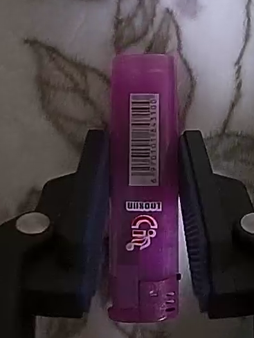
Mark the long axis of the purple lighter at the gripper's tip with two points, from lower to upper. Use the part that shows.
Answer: (141, 322) and (146, 54)
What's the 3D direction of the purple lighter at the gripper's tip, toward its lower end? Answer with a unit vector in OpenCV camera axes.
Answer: x=-0.02, y=1.00, z=0.01
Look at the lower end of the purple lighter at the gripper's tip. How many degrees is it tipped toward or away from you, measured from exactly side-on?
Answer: 4 degrees away
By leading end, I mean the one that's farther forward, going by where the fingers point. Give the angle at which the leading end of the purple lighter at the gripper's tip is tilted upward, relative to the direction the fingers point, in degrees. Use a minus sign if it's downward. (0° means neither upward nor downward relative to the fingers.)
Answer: 57
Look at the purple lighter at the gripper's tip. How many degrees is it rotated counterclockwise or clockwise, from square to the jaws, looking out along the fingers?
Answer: 1 degree CW
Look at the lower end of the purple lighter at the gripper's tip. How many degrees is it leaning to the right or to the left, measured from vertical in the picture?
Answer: 1 degree left
